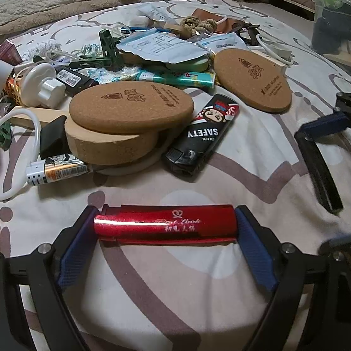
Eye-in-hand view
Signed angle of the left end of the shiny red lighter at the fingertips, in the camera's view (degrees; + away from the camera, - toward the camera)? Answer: 0
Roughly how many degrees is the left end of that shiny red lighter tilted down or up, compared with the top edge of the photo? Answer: up by 1 degree
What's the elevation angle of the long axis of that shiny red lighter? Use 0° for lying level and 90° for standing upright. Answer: 2 degrees
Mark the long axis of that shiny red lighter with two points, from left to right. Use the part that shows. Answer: column 94, row 221 and column 236, row 223
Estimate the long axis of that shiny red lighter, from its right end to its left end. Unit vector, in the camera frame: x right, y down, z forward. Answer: x=-1.00, y=-0.01, z=-0.05
